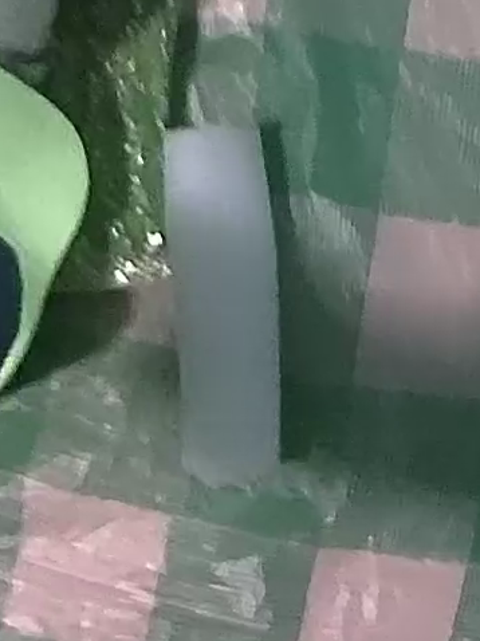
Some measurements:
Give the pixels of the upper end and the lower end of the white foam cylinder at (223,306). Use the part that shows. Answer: (213,126) and (236,484)
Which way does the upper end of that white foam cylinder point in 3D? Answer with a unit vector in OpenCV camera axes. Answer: [-0.06, -1.00, -0.02]
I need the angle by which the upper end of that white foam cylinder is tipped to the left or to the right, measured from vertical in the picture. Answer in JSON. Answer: {"direction": "left", "degrees": 4}
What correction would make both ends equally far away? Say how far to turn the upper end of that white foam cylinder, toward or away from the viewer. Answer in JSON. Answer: {"turn": "none", "degrees": 0}
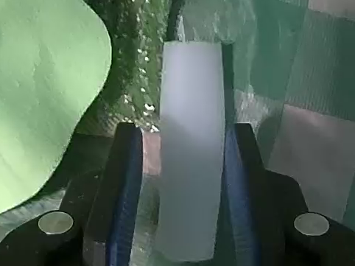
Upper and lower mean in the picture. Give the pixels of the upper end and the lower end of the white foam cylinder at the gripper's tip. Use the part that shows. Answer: (196,42) and (188,262)
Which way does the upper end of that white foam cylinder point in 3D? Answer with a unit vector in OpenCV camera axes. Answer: [0.04, -1.00, 0.05]
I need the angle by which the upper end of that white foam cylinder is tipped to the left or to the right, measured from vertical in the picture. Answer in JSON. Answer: {"direction": "right", "degrees": 2}
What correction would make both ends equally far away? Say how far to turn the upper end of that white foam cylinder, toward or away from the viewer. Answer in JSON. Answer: {"turn": "toward", "degrees": 1}
